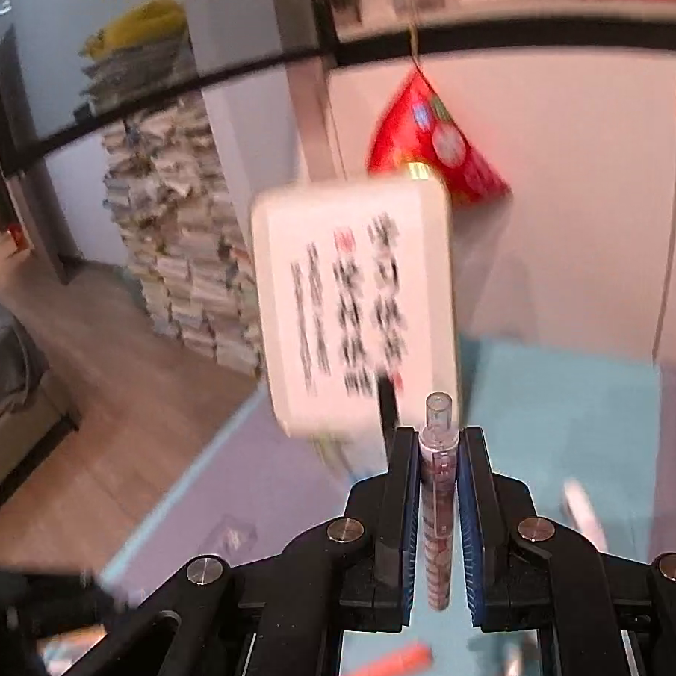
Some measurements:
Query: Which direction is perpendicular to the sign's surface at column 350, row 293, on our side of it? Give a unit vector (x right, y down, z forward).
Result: (-0.37, 0.21, -0.90)
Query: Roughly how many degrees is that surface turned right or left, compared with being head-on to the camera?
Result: 21° left.
